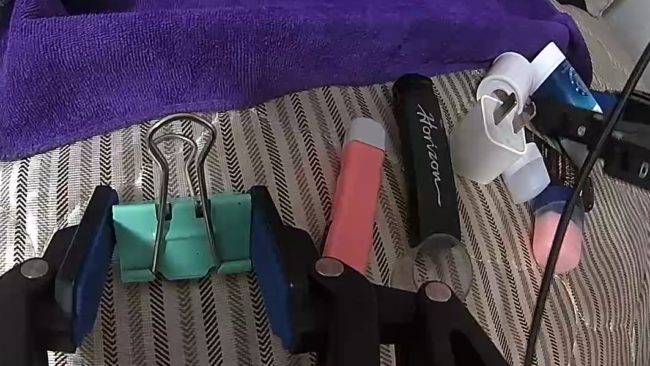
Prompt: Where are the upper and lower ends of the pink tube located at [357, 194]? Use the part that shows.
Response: [367, 118] and [342, 270]

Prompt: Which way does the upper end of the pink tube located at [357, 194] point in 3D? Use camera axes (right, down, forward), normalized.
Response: [0.18, -0.85, 0.49]

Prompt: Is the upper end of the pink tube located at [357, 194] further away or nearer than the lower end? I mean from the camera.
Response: Further away.

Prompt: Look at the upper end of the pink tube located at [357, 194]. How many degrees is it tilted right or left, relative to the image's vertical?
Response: 10 degrees right.

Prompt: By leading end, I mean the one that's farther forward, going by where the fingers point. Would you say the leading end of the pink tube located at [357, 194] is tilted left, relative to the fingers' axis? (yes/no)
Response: No.

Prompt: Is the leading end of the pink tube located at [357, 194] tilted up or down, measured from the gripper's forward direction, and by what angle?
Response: 38 degrees up.

